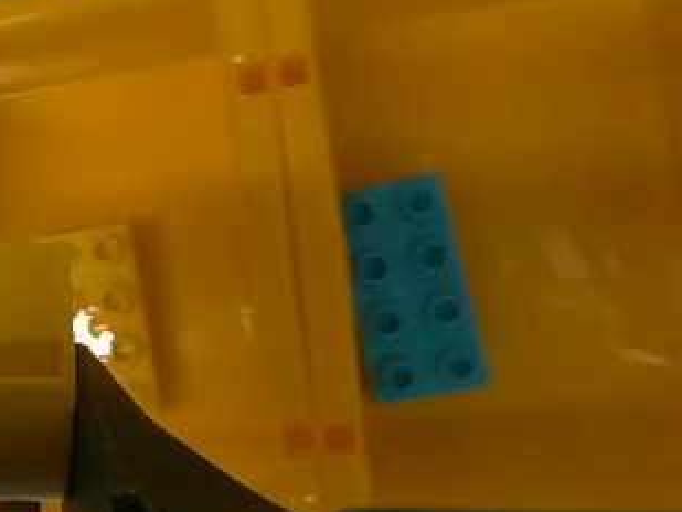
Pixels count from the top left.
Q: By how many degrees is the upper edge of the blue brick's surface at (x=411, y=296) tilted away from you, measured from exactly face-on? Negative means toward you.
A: -3
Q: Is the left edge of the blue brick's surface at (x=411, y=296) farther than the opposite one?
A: no
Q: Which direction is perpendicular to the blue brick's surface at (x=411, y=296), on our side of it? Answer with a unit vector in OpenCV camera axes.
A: (0.09, 0.01, -1.00)
